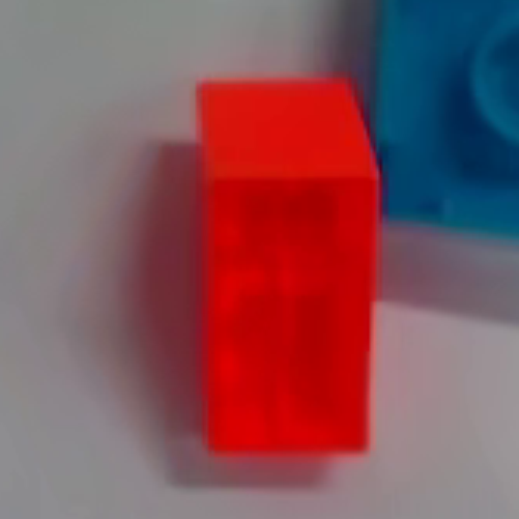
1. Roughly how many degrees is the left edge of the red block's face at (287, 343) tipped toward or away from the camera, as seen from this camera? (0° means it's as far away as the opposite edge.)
toward the camera by 6°
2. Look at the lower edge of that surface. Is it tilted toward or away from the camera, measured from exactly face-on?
away from the camera
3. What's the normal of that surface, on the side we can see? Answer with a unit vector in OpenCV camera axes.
(0.08, 0.43, -0.90)
